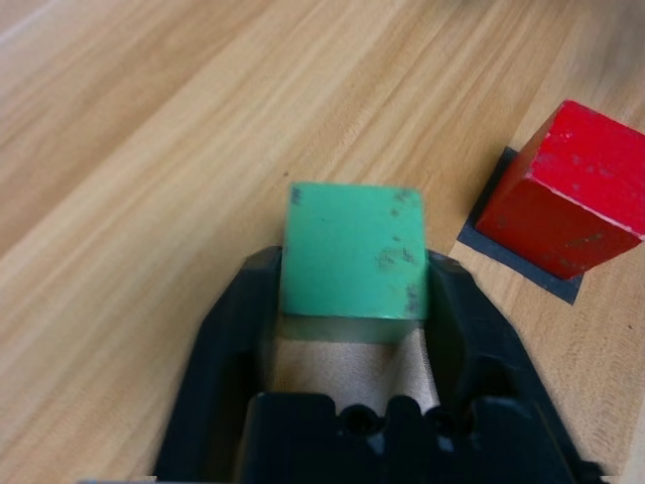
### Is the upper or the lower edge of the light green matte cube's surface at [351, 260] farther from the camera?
The upper edge.

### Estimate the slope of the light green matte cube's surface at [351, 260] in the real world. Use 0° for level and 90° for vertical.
3°.

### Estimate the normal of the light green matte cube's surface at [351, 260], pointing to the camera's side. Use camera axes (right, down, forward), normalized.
x=0.03, y=-0.36, z=-0.93

